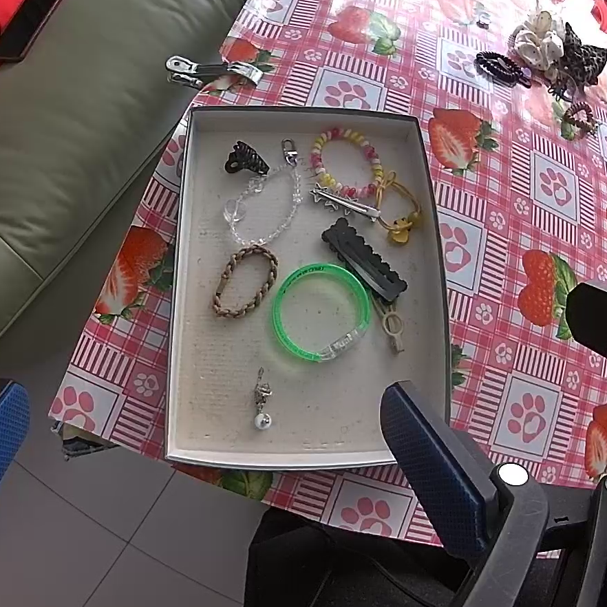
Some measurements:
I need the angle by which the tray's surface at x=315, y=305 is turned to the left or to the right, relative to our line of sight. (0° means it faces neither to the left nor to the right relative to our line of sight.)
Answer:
to the right by 9 degrees
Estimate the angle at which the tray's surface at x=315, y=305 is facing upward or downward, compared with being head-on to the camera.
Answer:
upward by 11 degrees
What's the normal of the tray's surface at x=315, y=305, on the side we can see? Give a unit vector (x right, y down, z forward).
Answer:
x=0.13, y=-0.19, z=-0.97
